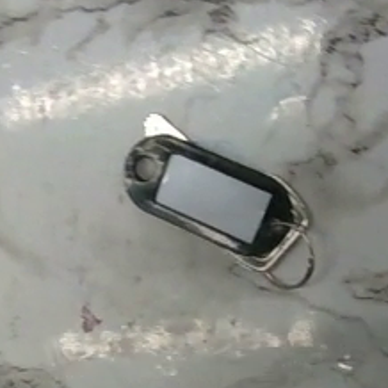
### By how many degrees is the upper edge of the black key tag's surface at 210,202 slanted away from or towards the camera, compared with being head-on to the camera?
towards the camera by 6 degrees

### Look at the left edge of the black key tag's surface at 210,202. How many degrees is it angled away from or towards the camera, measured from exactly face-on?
away from the camera by 20 degrees

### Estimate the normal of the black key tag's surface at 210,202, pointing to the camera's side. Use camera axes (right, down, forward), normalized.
(-0.36, 0.09, -0.93)

